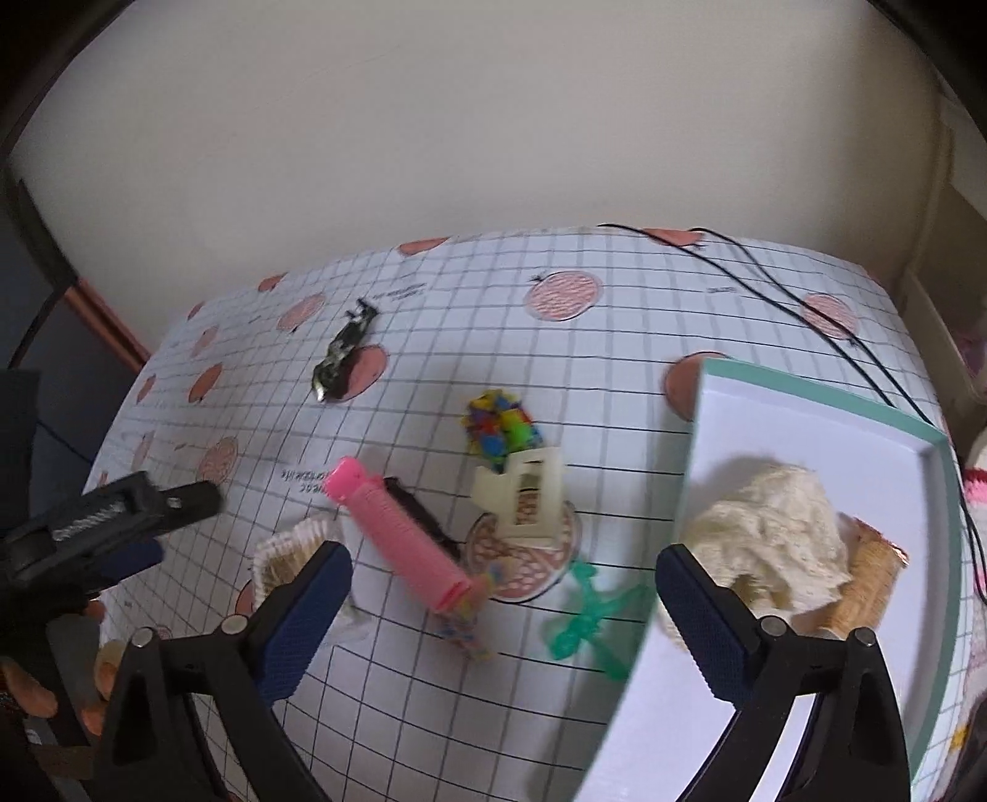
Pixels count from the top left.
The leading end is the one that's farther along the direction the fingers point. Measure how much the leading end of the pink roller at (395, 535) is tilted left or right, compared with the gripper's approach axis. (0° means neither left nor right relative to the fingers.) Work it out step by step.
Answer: Ends: upper (336, 464); lower (457, 603)
Axis, lower to upper (right, down, forward): [-0.68, -0.39, 0.63]
Fingers: [0.01, -0.17, 0.99]
Result: Left by 46 degrees.
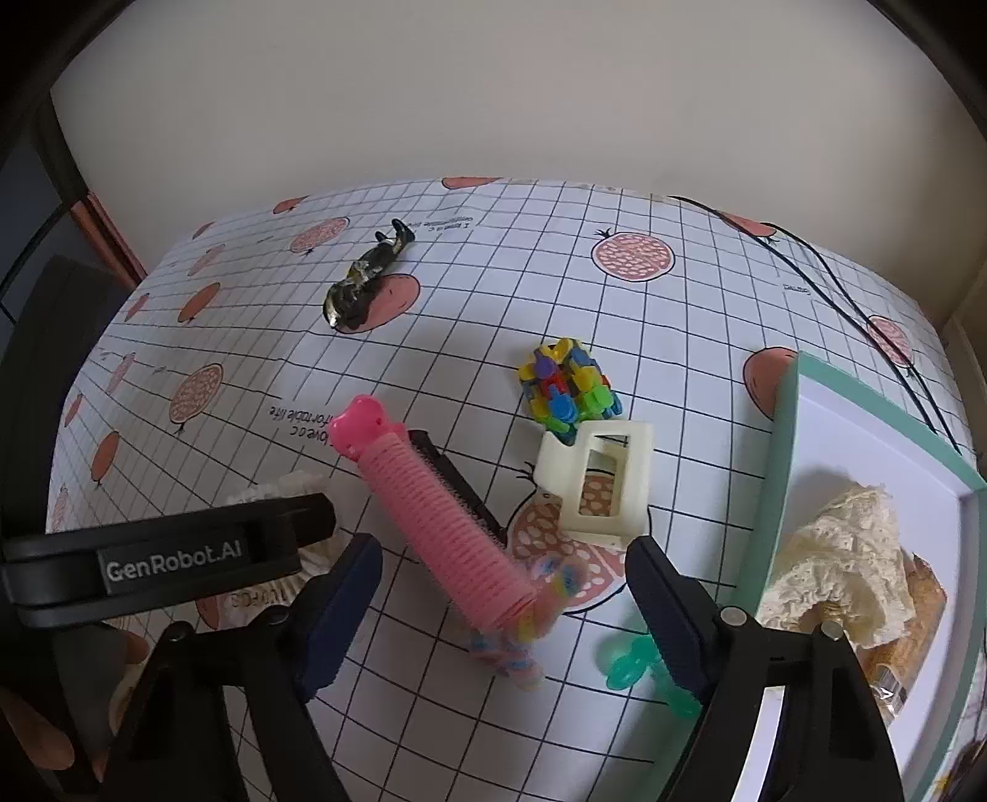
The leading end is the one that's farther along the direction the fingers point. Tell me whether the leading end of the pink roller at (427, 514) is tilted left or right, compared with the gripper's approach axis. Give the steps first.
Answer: Ends: upper (347, 402); lower (514, 620)
Axis, lower to upper (right, down, forward): [-0.61, -0.53, 0.59]
Fingers: [0.01, -0.17, 0.99]
Result: Left.
